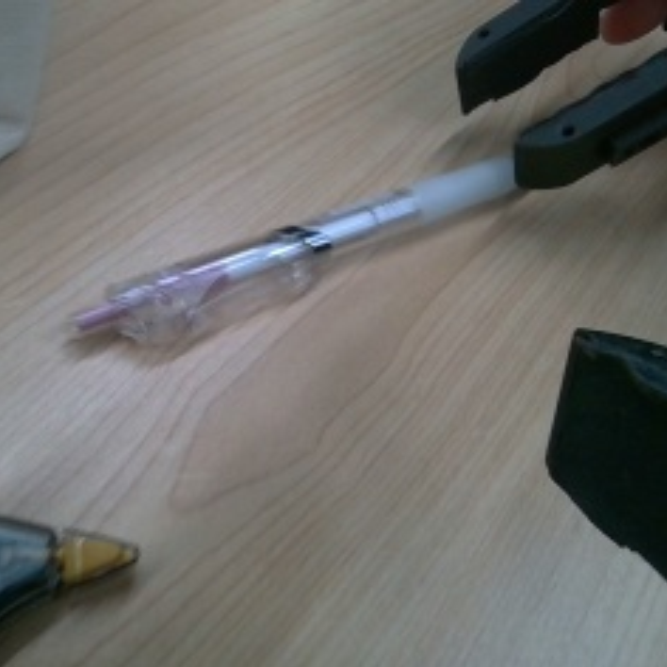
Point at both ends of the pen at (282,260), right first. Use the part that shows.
(513,165) and (79,343)
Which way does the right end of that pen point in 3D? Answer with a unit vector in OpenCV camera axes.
x=0.78, y=-0.38, z=0.50
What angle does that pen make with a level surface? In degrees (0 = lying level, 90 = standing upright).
3 degrees
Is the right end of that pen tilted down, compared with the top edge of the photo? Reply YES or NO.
NO
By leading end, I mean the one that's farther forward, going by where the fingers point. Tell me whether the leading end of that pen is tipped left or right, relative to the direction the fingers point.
right
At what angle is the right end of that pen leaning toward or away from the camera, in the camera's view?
33 degrees away
